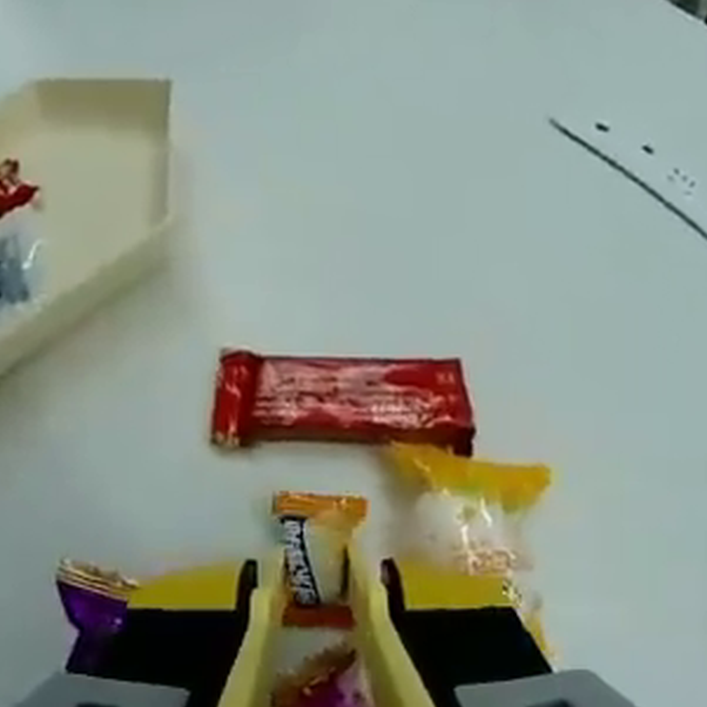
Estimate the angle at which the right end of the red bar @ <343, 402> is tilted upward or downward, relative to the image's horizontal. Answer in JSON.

{"direction": "down", "degrees": 1}

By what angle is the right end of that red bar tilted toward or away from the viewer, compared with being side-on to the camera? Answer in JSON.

{"direction": "toward", "degrees": 2}

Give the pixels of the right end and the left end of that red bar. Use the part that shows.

<473, 402> and <213, 399>

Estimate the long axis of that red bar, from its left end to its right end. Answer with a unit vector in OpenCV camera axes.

(1.00, 0.01, -0.02)

